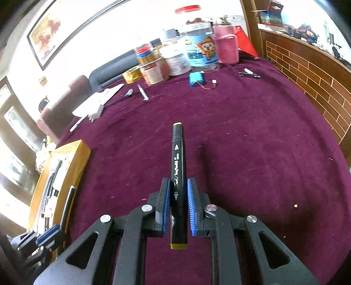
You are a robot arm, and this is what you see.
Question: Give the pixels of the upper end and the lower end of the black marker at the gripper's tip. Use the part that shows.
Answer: (178, 122) and (178, 249)

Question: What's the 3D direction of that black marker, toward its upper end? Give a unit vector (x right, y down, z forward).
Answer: x=0.01, y=-0.76, z=0.65

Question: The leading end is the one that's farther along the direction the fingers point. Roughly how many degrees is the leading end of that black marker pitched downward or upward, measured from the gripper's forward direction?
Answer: 37° up

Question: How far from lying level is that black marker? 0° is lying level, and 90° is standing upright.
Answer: 0°

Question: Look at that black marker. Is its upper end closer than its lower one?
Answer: no

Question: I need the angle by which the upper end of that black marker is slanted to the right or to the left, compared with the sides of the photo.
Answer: 0°

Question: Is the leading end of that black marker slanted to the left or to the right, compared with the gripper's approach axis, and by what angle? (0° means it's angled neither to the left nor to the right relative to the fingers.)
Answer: 0°

